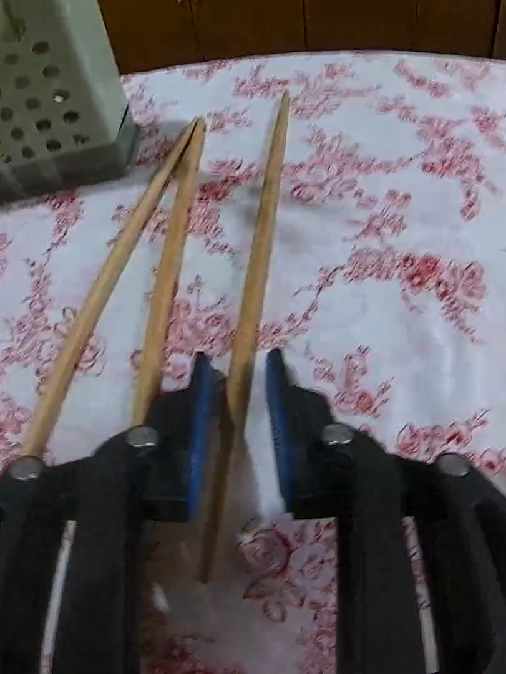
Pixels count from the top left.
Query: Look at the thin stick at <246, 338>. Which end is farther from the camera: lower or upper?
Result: upper
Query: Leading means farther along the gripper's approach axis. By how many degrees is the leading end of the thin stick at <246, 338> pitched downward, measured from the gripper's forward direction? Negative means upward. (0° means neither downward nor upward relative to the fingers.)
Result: -39
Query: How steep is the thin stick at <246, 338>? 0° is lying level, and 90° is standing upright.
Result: 0°
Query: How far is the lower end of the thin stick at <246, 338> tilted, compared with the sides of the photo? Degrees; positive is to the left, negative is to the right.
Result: 9
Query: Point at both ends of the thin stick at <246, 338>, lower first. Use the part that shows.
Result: <202, 581> and <284, 90>
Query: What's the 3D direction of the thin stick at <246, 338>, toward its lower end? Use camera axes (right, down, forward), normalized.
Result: (-0.14, 0.89, -0.44)
